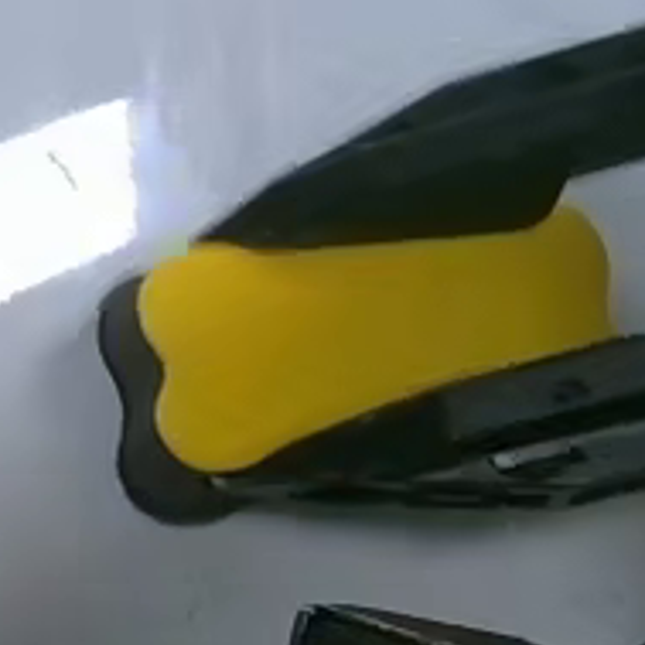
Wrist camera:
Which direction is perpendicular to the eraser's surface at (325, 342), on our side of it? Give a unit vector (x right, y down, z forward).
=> x=0.45, y=-0.36, z=-0.82
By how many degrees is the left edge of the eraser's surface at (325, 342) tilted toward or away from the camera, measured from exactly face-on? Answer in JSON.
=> {"direction": "toward", "degrees": 29}
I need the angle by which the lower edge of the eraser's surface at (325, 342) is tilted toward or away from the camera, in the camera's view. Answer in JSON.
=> {"direction": "toward", "degrees": 23}
